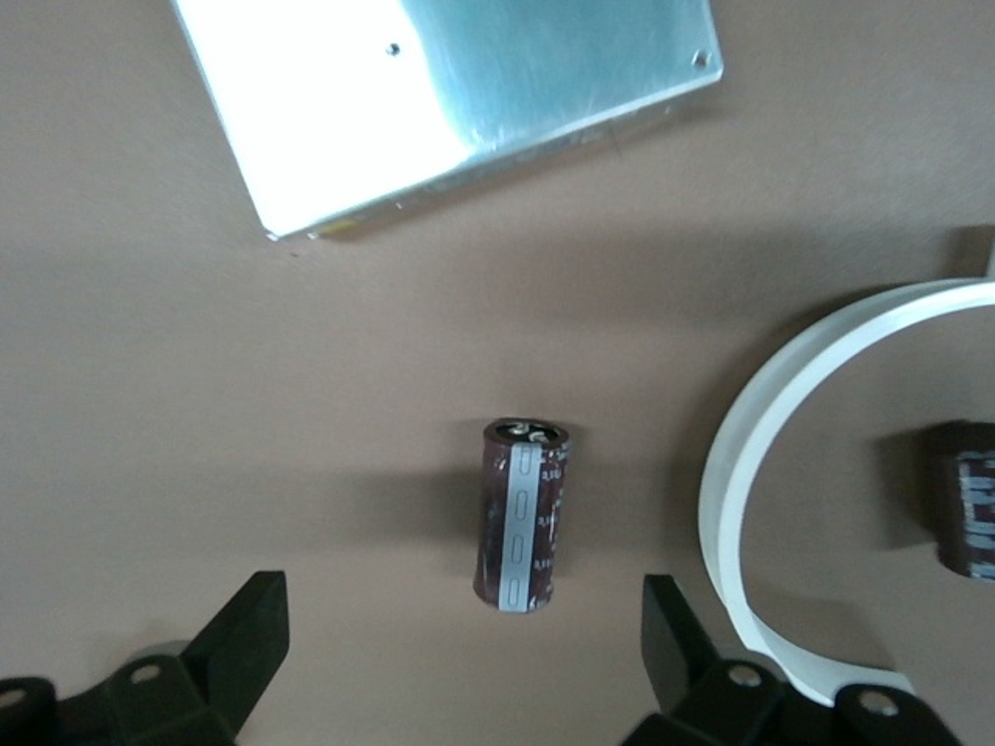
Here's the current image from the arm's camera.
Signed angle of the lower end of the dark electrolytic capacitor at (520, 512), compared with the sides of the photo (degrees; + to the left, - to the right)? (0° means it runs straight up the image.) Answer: 4
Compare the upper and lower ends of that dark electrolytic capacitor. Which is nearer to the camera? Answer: The upper end
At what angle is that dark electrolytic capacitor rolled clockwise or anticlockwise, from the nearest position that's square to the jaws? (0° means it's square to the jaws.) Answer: Clockwise by 4 degrees
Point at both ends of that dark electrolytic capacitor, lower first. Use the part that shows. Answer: (514, 611) and (526, 419)
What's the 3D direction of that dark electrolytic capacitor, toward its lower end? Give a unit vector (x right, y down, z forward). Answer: (-0.05, 0.98, 0.21)
